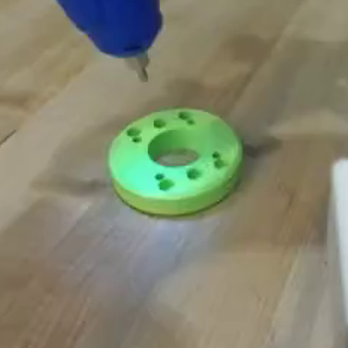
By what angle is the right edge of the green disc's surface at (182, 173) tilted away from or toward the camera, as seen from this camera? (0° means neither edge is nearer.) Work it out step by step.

Normal (right, down, forward): [-0.09, -0.69, -0.72]
Result: 7° toward

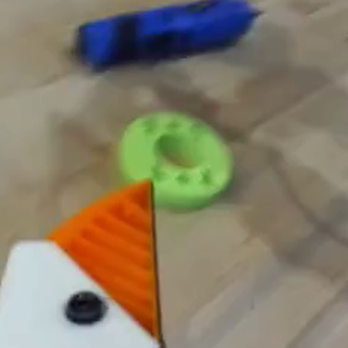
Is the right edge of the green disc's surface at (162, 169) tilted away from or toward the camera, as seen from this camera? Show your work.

Normal (right, down, forward): [0.28, -0.63, -0.72]
Result: away

